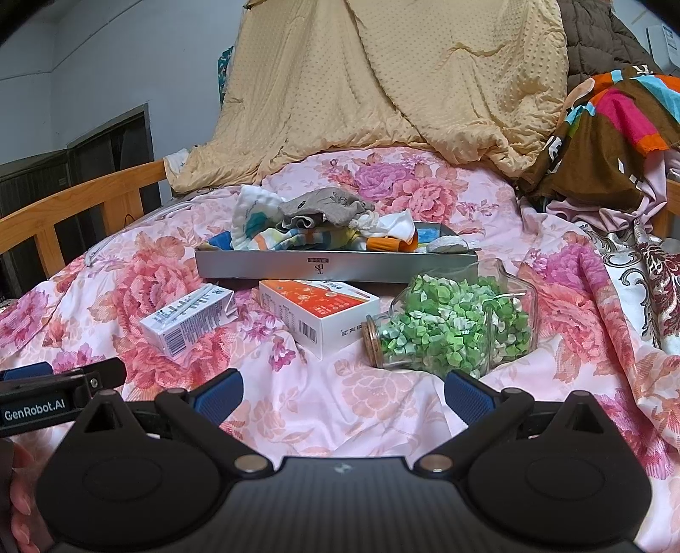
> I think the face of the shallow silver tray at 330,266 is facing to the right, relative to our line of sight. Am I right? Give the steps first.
Normal (right, down, forward): x=-0.13, y=0.50, z=-0.86
Result: No
